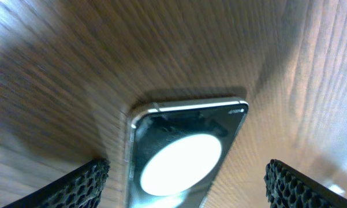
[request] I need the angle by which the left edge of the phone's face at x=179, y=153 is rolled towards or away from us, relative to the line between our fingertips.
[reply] 27° towards us
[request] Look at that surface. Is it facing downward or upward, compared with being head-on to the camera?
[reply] Downward
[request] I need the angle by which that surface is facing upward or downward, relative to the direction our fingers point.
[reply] 11° downward
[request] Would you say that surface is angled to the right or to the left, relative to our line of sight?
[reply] To the right
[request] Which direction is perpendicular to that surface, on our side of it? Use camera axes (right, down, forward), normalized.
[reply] [0.39, 0.54, -0.74]
